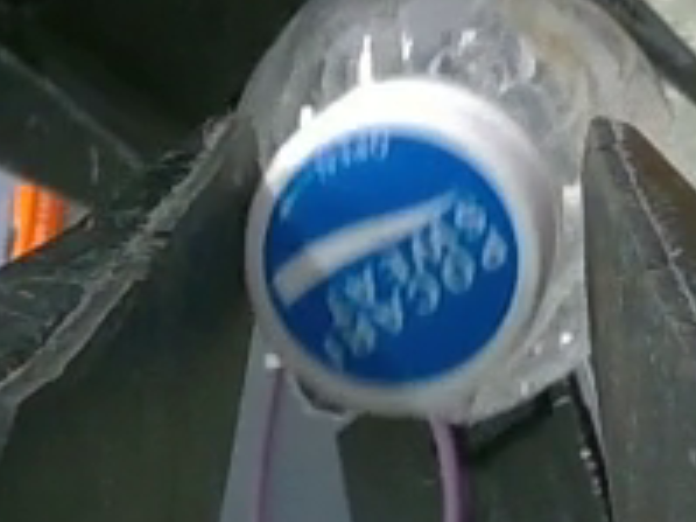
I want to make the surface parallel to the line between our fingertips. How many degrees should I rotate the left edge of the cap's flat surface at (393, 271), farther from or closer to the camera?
turn it 1° closer to the camera
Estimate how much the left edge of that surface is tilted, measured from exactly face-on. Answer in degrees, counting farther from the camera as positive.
5
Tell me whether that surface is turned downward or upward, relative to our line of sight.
down
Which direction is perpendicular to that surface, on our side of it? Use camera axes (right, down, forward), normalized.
x=-0.11, y=0.35, z=-0.93
